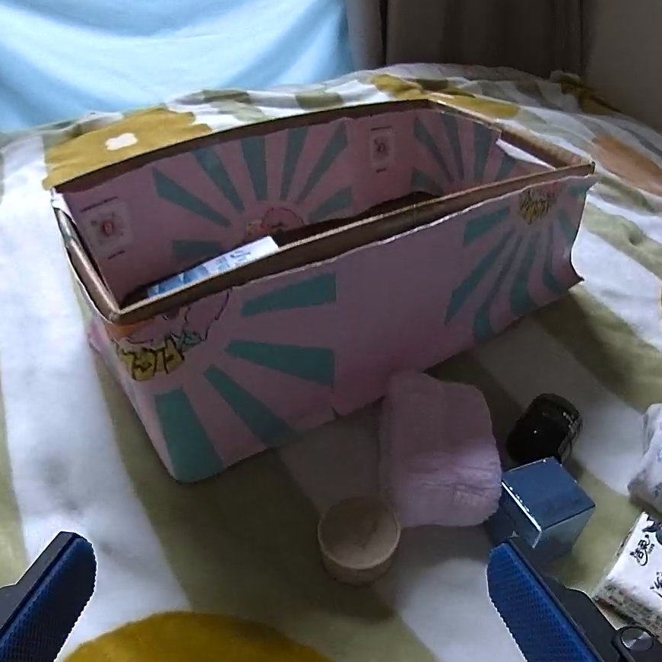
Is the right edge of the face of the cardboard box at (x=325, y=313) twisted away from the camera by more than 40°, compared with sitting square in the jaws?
no
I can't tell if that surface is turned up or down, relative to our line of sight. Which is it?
down
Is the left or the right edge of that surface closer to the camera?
the left edge
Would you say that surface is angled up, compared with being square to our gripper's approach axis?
no
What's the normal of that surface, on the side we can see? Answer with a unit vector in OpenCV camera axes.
[0.56, 0.53, -0.63]
